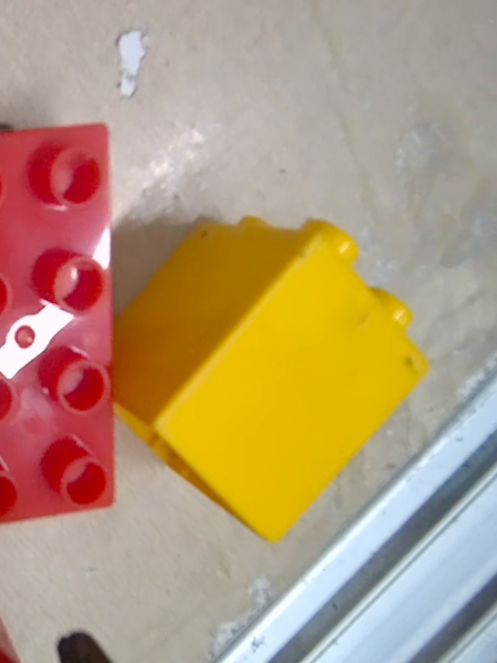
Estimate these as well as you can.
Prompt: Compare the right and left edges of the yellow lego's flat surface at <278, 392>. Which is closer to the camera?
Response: left

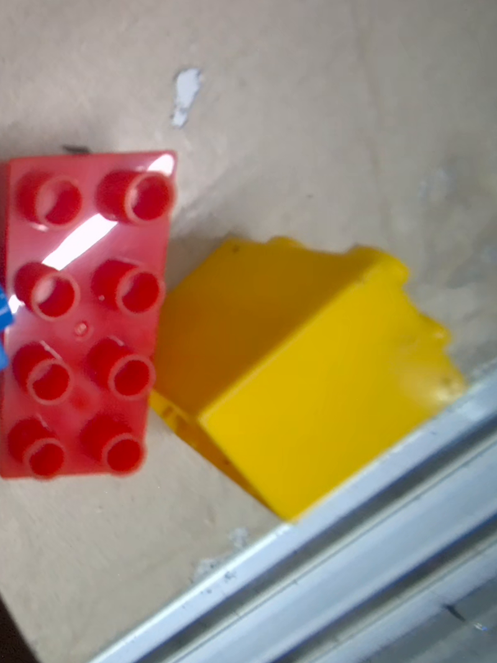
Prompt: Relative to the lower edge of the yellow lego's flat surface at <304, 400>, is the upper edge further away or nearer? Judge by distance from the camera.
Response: nearer

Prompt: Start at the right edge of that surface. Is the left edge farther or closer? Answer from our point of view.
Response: closer

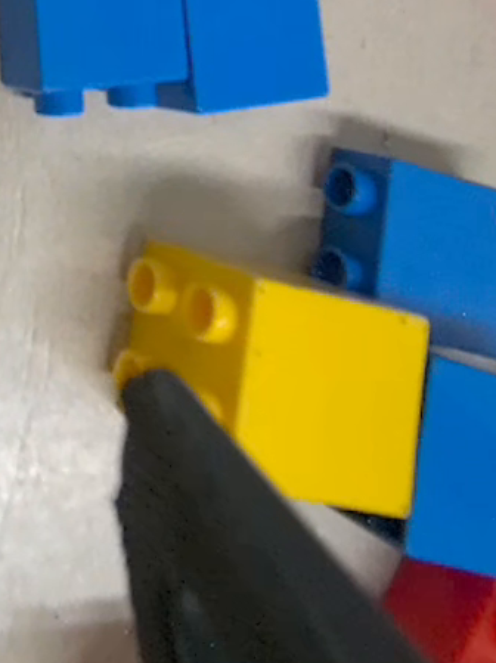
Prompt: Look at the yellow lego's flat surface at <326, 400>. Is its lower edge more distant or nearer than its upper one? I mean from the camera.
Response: more distant

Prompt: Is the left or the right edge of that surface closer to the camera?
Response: left

